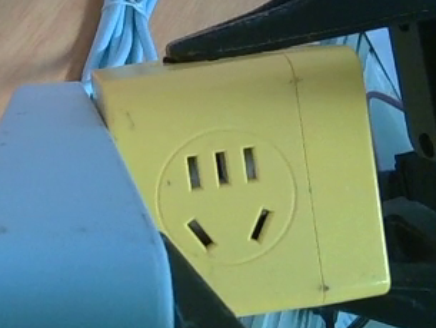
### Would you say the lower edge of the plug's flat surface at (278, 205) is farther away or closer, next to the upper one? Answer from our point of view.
farther away

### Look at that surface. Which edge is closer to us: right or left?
the left edge

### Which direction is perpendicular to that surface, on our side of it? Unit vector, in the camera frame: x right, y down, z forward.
[0.25, 0.20, -0.95]

